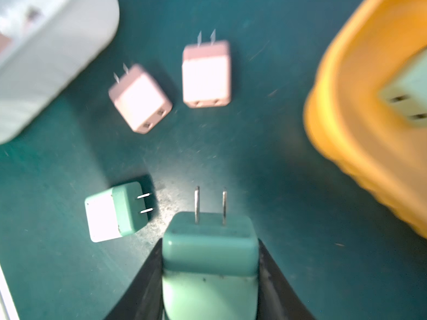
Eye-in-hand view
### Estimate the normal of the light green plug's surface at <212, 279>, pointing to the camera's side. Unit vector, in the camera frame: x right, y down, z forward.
[-0.02, 0.06, -1.00]

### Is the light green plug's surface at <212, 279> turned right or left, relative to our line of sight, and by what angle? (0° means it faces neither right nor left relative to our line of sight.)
Left by 2°

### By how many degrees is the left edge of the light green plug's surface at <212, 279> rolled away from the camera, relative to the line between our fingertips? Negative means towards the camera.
5

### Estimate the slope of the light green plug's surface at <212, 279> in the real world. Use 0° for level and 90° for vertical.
8°

